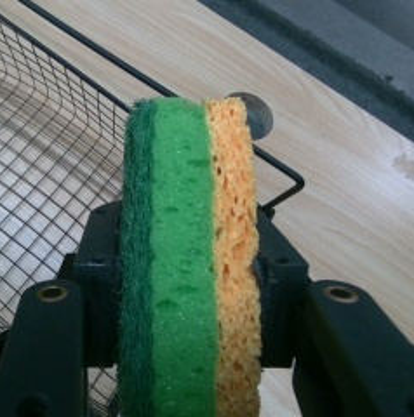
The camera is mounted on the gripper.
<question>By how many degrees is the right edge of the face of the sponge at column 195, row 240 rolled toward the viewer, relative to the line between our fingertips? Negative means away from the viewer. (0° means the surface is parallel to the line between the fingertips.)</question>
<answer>-5</answer>
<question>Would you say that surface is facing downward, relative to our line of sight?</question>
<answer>no</answer>
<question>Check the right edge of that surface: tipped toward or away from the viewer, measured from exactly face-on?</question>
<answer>away</answer>
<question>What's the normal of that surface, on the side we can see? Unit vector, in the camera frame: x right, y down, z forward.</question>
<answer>(0.26, -0.28, -0.92)</answer>
